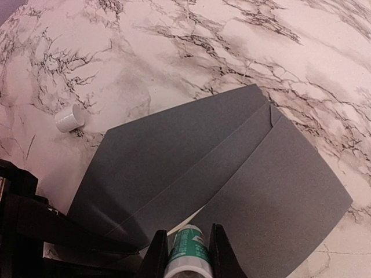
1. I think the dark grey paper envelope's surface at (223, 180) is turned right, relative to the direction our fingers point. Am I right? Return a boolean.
False
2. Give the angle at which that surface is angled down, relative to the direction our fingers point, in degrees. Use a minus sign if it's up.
-43
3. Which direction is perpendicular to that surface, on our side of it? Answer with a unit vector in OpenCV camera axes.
[-0.11, -0.28, -0.95]
